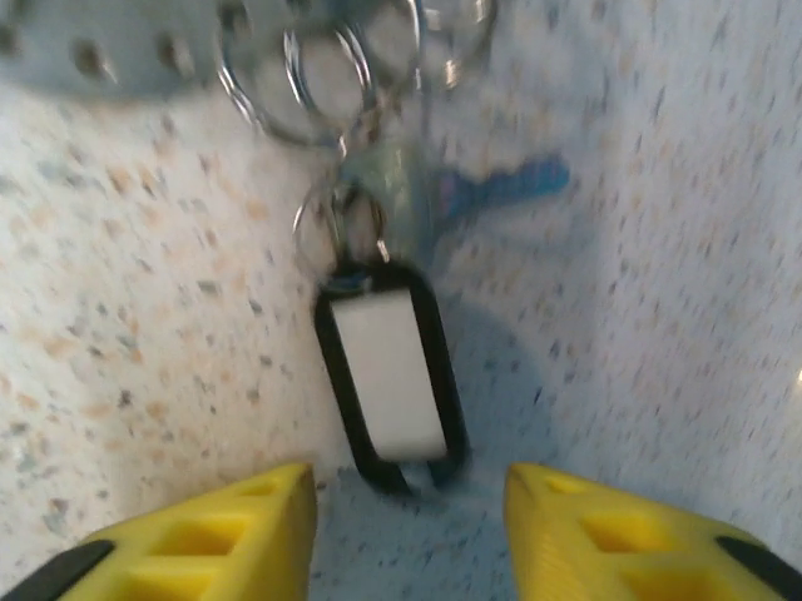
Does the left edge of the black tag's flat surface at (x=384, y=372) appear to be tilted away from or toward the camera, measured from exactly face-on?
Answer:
toward
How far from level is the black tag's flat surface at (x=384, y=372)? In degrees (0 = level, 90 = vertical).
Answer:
13 deg
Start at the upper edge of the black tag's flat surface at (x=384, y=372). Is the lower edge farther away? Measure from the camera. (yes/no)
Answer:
yes
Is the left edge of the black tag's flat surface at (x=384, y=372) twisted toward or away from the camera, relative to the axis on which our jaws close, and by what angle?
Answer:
toward by 13 deg
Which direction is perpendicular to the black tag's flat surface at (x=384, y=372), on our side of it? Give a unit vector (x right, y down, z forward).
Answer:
[0.22, 0.32, -0.92]
